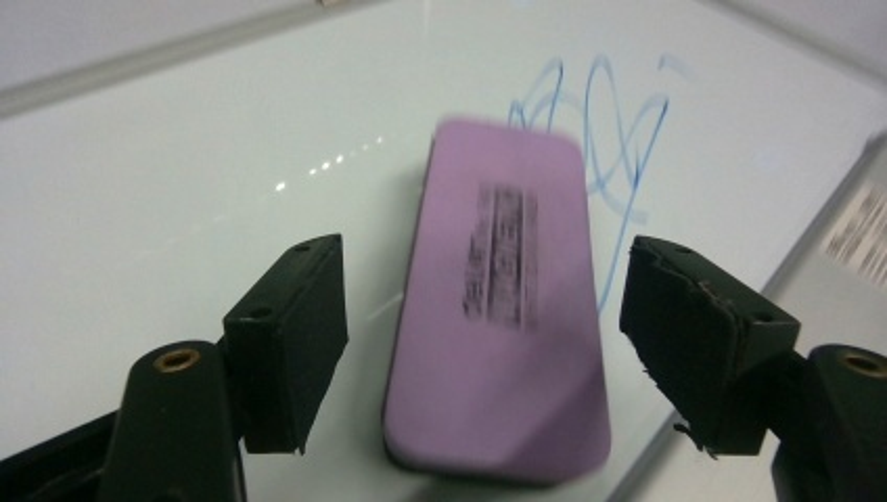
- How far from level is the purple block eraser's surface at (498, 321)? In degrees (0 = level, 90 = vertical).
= 2°
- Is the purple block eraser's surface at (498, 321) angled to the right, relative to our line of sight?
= Yes
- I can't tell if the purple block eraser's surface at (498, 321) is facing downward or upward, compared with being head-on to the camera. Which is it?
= Upward
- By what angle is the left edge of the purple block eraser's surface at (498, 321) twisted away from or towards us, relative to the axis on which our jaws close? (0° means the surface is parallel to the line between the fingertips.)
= 5° towards us
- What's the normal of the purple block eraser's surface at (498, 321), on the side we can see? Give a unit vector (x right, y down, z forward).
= (0.10, -0.55, -0.83)
